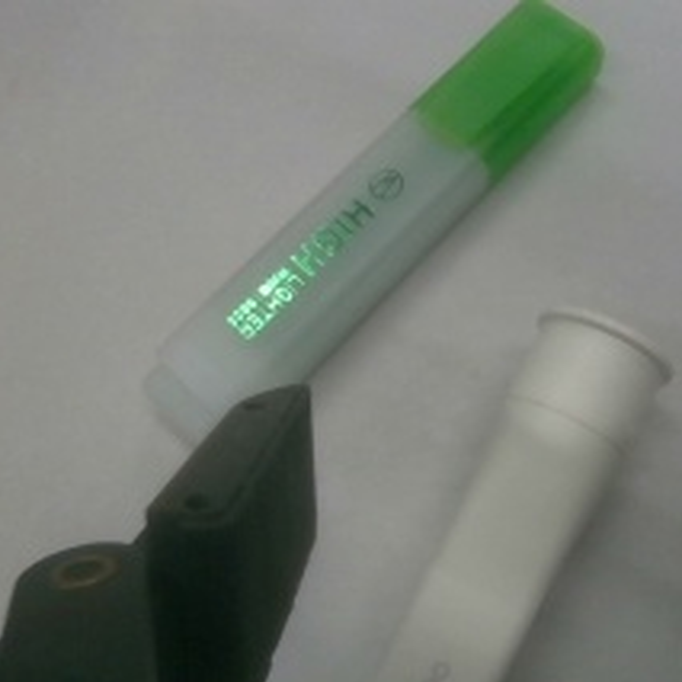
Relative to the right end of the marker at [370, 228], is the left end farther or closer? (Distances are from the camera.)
closer

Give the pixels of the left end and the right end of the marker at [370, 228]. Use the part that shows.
[170, 423] and [583, 22]

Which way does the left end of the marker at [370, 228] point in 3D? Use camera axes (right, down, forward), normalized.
[-0.70, 0.71, -0.10]

